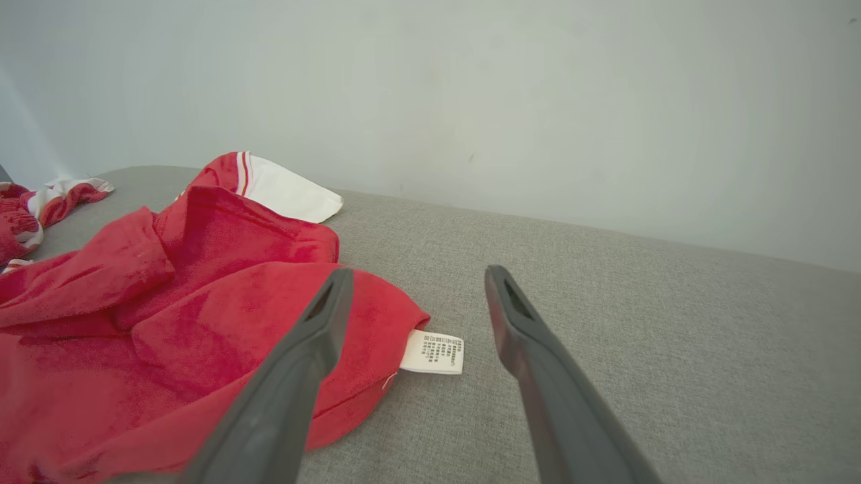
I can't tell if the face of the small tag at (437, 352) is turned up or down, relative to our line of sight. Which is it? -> Up
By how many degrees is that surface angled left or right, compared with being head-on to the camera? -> 12 degrees right
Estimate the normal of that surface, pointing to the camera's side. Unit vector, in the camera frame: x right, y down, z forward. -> (0.14, -0.87, -0.47)
